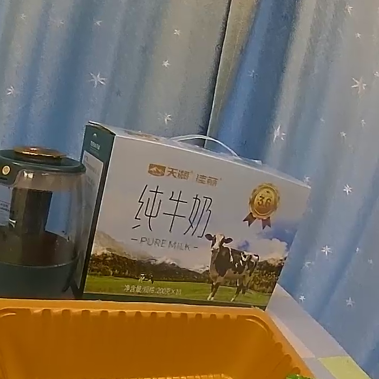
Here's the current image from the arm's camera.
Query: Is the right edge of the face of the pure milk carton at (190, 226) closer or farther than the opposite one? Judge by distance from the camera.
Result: farther
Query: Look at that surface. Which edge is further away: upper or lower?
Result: the lower edge
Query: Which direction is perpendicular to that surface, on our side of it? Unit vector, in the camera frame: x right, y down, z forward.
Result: x=0.43, y=0.25, z=-0.87
